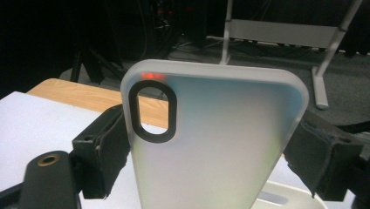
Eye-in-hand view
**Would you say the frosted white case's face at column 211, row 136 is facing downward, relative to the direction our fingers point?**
yes

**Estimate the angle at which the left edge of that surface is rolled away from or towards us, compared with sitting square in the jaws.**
3 degrees away from us

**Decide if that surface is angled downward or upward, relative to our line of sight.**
downward

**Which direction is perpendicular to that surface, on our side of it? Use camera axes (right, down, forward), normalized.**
(-0.04, 0.54, -0.84)

